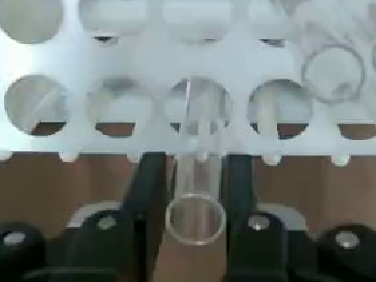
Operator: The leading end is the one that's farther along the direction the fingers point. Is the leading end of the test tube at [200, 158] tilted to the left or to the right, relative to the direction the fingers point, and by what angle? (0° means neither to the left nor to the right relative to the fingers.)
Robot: 0 degrees
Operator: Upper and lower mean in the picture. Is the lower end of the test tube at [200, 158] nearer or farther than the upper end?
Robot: nearer
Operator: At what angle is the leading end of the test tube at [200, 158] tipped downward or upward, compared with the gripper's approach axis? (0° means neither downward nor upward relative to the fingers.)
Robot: 12 degrees up
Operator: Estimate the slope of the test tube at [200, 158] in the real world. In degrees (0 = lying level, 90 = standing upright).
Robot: 84 degrees
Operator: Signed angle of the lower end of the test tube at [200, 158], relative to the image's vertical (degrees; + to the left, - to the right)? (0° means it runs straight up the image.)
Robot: 6
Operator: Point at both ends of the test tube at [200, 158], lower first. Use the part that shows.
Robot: [190, 245] and [209, 79]
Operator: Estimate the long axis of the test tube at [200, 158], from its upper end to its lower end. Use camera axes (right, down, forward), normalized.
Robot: [-0.08, 0.55, -0.83]
